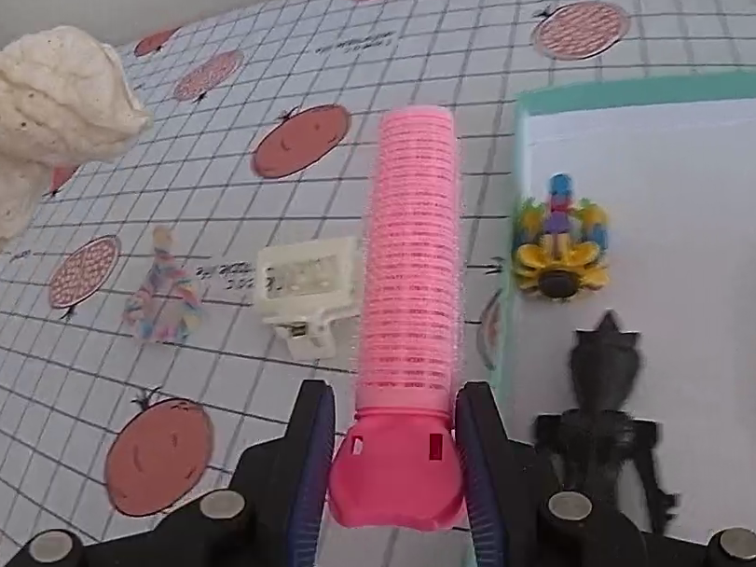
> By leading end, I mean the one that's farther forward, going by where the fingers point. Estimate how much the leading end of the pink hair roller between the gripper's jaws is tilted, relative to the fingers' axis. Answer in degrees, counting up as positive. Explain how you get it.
Ends: upper column 420, row 105; lower column 399, row 530
Axis, lower to upper (right, down, forward): (0.07, -0.94, 0.34)
Fingers: (0.01, -0.32, 0.95)
Result: 51
